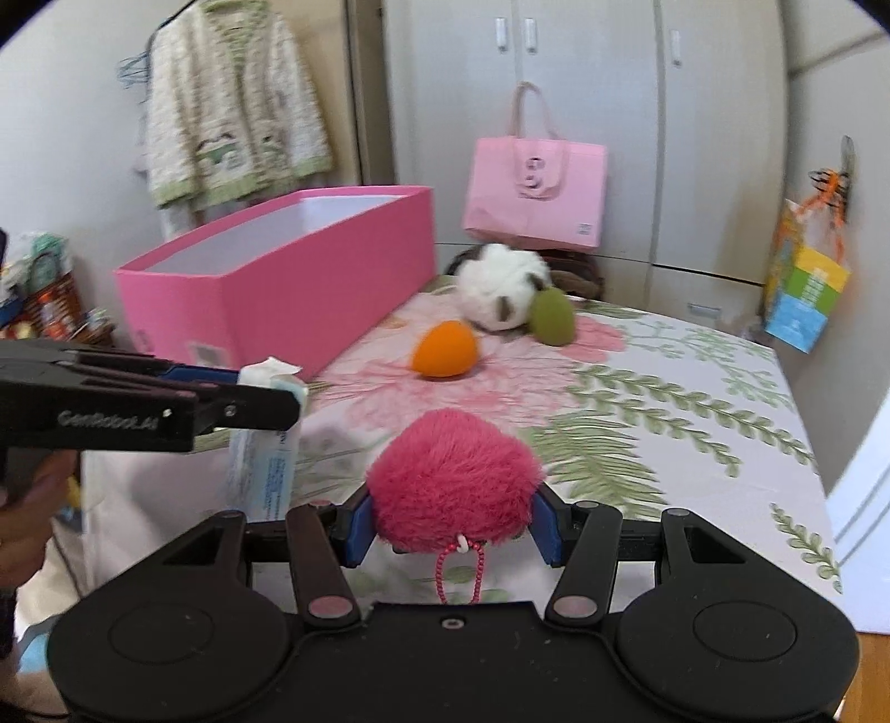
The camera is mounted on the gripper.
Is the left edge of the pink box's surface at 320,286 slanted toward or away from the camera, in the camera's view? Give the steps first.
Normal (right, down, forward): x=0.90, y=0.21, z=-0.38
Result: Toward

